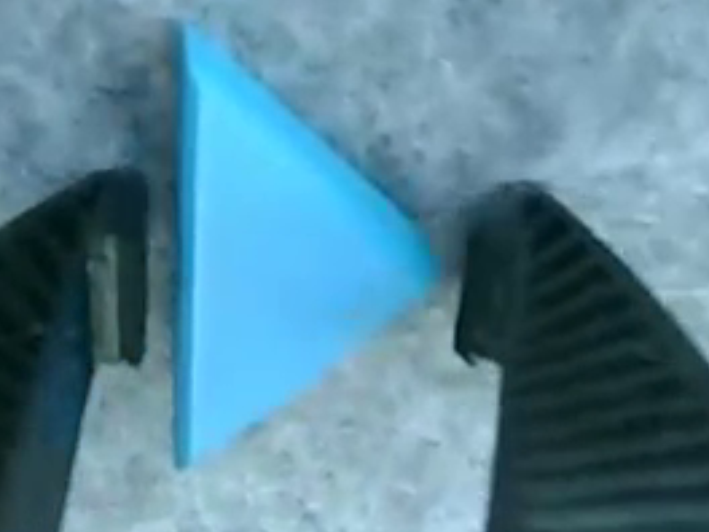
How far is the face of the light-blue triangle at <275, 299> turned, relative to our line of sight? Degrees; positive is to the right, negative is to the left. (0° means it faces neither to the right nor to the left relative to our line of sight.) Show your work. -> Normal (right, down, forward): [0.17, 0.56, -0.81]
Result: 8
